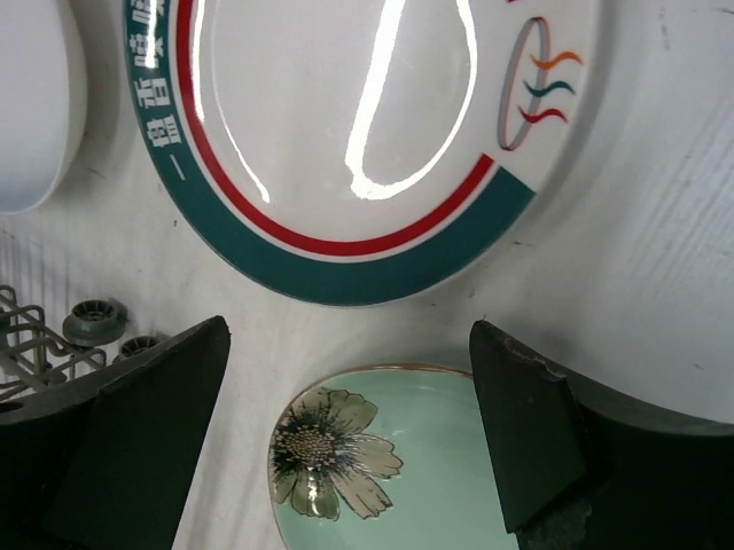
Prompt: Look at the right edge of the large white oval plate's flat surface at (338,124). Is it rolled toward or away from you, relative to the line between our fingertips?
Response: toward

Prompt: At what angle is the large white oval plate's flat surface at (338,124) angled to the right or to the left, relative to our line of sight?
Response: 30 degrees left

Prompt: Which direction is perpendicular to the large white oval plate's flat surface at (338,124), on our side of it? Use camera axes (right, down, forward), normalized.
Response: (-0.44, 0.24, -0.87)

